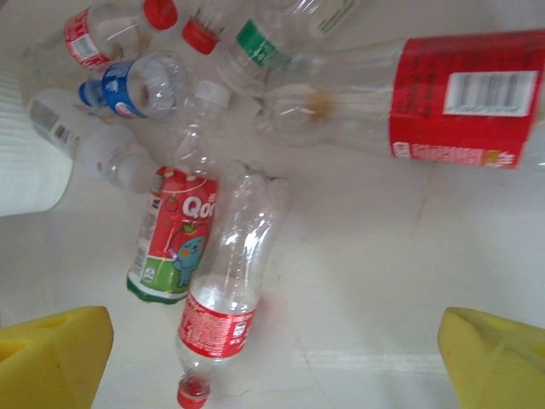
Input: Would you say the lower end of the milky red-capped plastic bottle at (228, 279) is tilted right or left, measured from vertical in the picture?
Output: Left
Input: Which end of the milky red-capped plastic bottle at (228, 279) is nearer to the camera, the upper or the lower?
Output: The upper end
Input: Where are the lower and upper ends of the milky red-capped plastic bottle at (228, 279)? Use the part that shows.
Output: (186, 408) and (263, 169)
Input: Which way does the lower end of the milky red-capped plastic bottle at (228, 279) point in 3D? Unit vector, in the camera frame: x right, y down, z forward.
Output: [-0.31, 0.94, 0.15]
